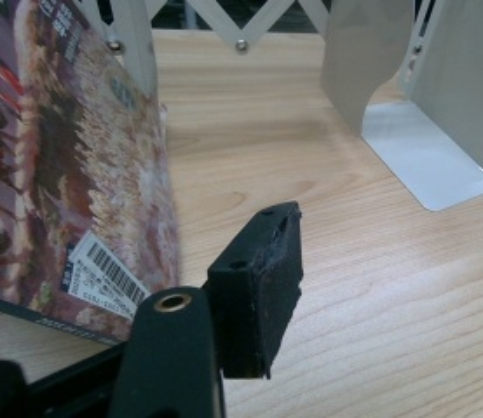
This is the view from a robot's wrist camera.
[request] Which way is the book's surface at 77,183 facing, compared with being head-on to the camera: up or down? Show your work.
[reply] Normal (right, down, forward): (0.88, -0.39, -0.25)
Result: up
